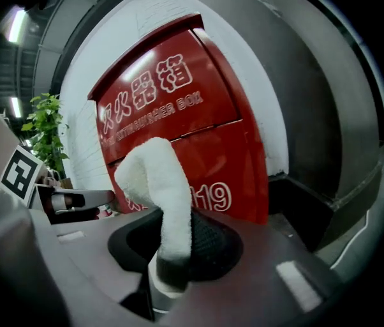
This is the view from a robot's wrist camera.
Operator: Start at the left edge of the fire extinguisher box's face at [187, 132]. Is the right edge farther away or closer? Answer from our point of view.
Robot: closer
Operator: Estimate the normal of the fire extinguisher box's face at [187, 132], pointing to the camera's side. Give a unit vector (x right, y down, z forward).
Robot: (-0.21, 0.21, -0.95)
